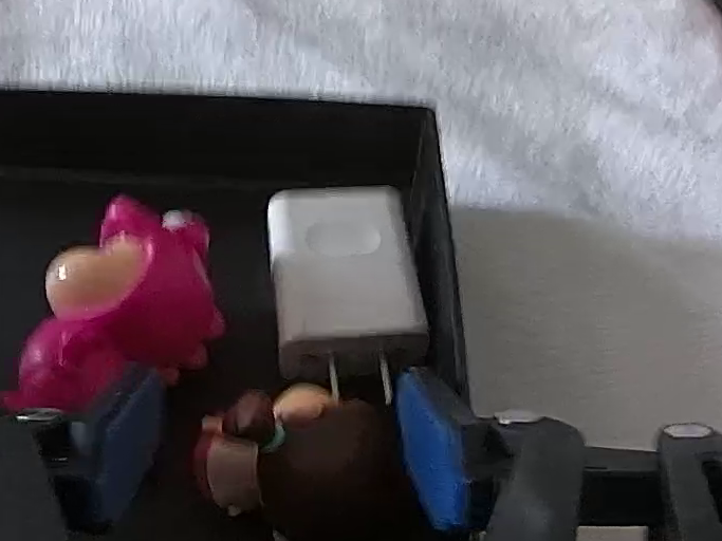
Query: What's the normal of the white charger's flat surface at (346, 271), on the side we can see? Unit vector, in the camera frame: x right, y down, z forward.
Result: [0.06, -0.61, -0.79]
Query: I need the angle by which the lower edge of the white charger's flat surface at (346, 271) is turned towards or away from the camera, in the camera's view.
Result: towards by 38 deg
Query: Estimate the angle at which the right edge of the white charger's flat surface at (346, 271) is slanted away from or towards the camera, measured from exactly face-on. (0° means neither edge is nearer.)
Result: away by 4 deg
